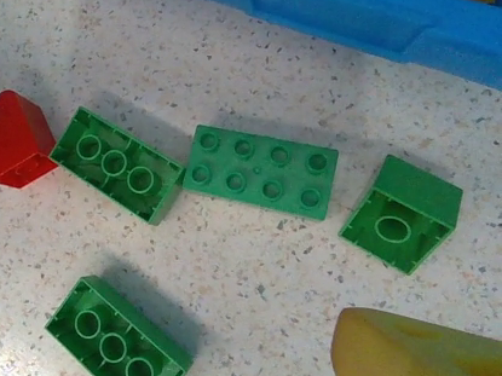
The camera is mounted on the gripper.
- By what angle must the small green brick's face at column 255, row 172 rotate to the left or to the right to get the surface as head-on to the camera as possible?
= turn it 2° to the right
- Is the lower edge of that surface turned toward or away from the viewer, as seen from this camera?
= toward the viewer
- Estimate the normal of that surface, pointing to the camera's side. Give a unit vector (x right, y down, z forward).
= x=-0.05, y=-0.13, z=-0.99
